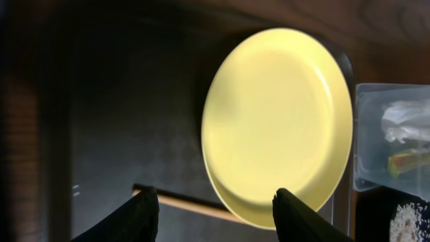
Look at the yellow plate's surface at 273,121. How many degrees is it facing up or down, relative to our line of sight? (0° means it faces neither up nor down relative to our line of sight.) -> 3° down
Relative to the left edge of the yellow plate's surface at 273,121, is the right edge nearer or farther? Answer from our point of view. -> farther
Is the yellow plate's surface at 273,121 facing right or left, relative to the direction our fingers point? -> right
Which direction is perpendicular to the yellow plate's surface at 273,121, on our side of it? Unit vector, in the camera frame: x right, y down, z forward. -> x=0.45, y=0.04, z=-0.89
